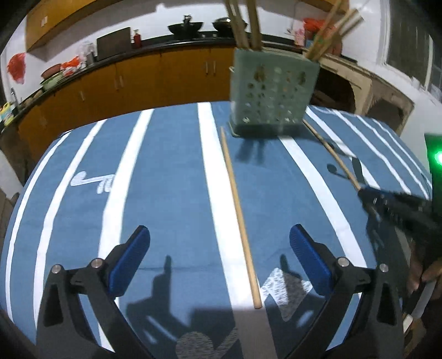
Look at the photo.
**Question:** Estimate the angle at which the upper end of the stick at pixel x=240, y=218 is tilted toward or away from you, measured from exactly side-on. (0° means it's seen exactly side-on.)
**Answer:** 38° away.

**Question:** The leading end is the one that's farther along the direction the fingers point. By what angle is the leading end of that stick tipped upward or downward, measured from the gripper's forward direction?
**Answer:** 33° up.

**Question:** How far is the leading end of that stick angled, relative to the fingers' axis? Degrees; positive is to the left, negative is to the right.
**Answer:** 8

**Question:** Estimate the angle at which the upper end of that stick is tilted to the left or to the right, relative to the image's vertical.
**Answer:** 12° left.

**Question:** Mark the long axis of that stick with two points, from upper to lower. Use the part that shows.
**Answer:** x=220, y=127 and x=257, y=308

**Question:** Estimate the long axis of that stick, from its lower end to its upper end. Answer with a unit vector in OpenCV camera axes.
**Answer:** [-0.12, -0.74, 0.66]

